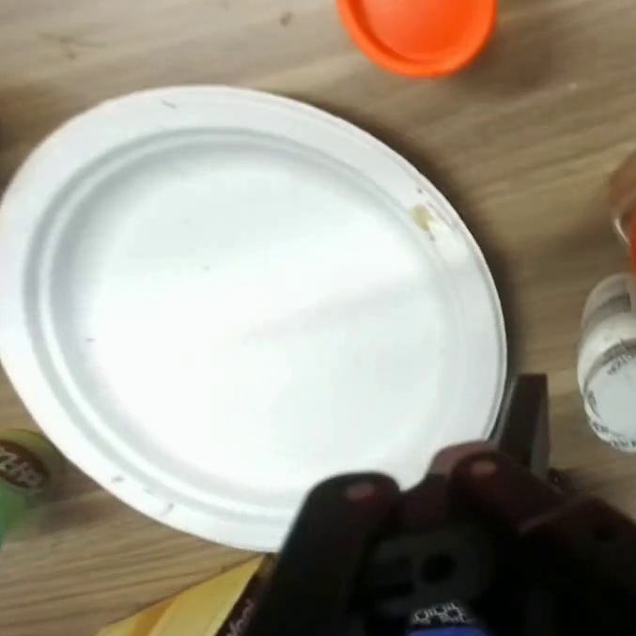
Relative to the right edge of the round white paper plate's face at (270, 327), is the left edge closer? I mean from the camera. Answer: no
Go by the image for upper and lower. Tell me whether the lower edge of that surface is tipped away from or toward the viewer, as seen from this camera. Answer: away from the viewer
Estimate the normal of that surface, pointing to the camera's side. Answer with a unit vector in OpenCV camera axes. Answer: [-0.35, 0.38, -0.86]
